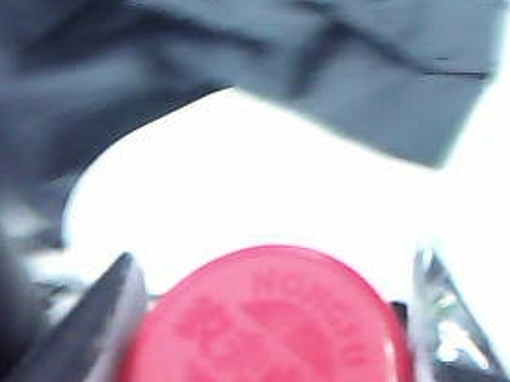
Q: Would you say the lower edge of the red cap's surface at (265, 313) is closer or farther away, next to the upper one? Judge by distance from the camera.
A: closer
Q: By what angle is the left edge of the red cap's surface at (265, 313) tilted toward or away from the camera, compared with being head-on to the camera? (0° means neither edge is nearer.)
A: 5° away
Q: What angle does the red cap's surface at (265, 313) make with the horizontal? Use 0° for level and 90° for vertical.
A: 10°
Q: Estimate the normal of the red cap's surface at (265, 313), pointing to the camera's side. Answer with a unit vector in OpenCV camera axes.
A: (-0.08, -0.56, -0.82)
